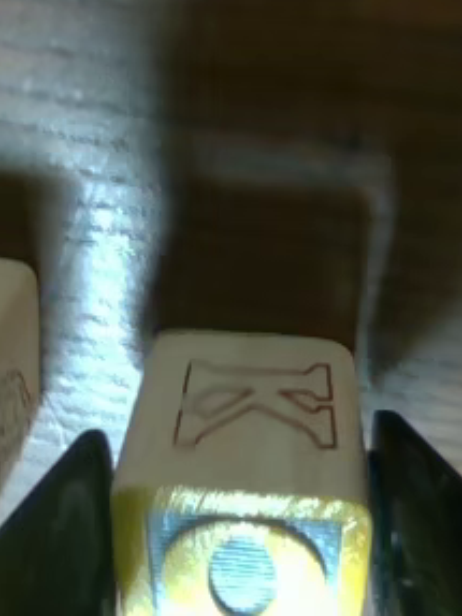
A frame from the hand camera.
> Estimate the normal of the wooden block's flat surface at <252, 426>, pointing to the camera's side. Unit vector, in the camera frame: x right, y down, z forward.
x=0.03, y=-0.80, z=-0.59
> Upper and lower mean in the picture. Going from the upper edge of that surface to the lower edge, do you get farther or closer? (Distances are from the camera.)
closer
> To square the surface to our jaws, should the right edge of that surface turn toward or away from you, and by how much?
turn it toward me by 1°
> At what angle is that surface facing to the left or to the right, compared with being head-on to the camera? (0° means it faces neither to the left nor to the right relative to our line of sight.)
right by 4°
